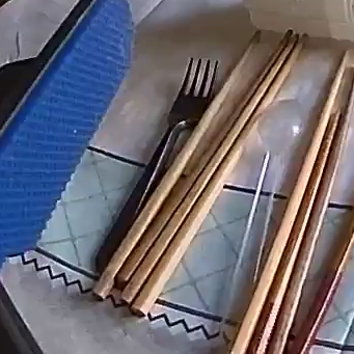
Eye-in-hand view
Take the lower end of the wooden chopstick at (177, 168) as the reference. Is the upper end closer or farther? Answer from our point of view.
farther
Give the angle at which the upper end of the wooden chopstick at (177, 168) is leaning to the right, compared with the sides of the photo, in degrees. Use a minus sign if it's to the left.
33
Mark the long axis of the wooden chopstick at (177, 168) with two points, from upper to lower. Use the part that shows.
(261, 40) and (94, 294)
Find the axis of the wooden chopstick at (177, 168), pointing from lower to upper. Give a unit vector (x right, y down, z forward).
(0.46, -0.71, 0.54)
